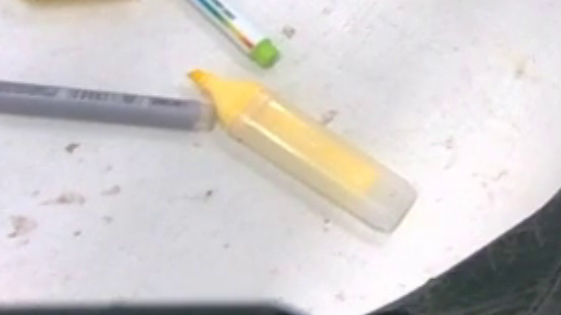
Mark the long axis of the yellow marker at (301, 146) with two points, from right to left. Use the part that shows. (404, 214) and (190, 73)
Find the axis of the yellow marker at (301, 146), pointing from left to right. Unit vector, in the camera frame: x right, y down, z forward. [0.80, 0.59, -0.08]
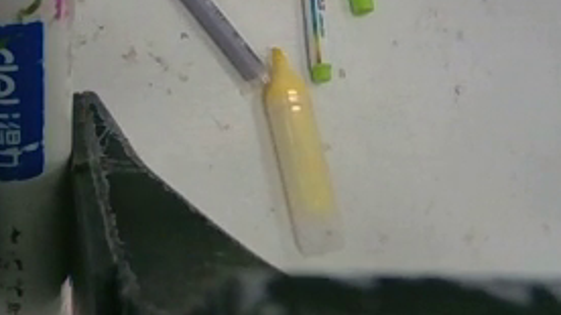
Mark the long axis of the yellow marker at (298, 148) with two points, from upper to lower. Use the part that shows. (276, 49) and (321, 253)
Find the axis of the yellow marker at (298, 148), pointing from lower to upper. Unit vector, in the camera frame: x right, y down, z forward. [-0.19, -0.98, 0.08]
